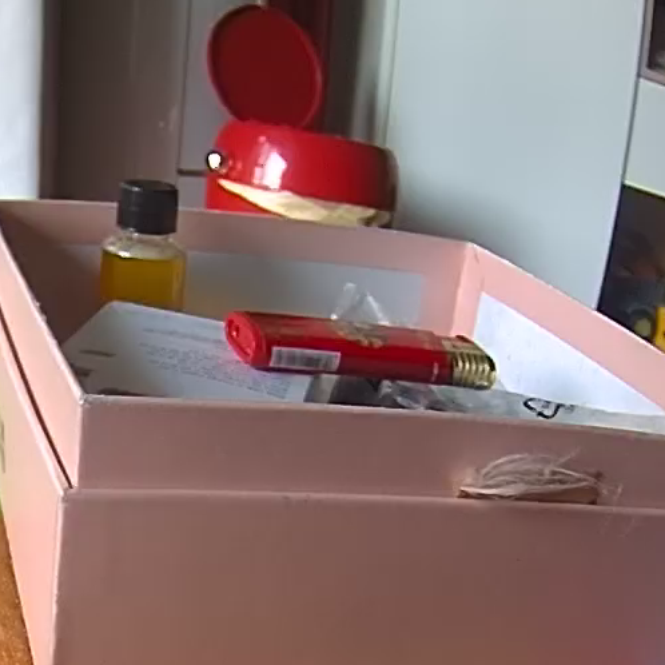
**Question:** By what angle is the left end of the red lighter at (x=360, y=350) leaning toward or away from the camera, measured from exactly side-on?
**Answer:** 28° toward the camera

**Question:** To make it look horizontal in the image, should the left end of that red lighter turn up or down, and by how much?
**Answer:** turn it 6° down

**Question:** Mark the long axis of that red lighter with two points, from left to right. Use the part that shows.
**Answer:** (x=224, y=338) and (x=496, y=367)

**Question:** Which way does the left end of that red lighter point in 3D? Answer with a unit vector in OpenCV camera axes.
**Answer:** x=-0.90, y=-0.07, z=-0.44

